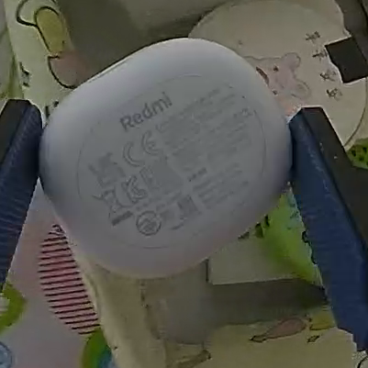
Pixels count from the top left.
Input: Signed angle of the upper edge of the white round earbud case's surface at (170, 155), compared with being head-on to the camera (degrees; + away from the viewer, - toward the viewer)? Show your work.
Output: Normal (right, down, forward): x=0.18, y=0.06, z=-0.98
Result: -1
